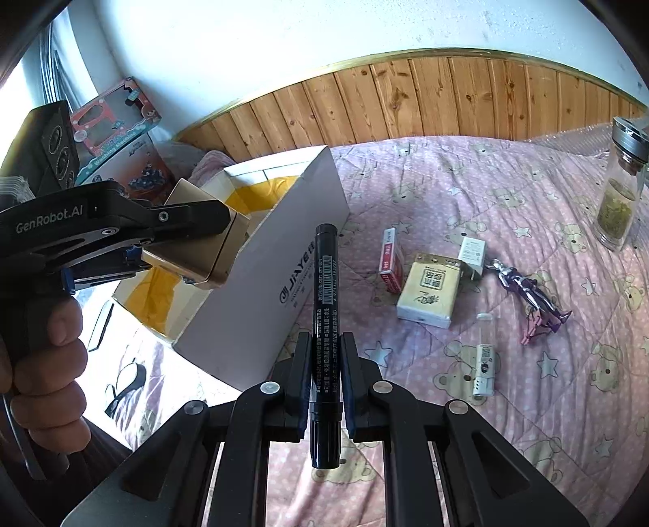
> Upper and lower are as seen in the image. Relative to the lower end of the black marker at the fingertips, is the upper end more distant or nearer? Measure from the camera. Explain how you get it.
Ends: upper column 326, row 223; lower column 325, row 469
Axis, lower to upper (right, down, forward): [0.00, -0.85, 0.52]
Result: more distant
